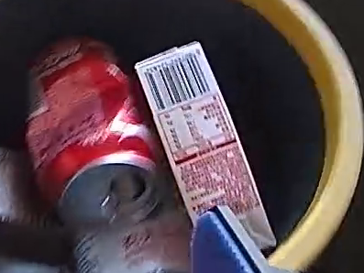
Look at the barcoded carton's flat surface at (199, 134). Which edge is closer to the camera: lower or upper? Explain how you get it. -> Normal (right, down, forward): [0.03, -0.17, -0.98]
Result: lower
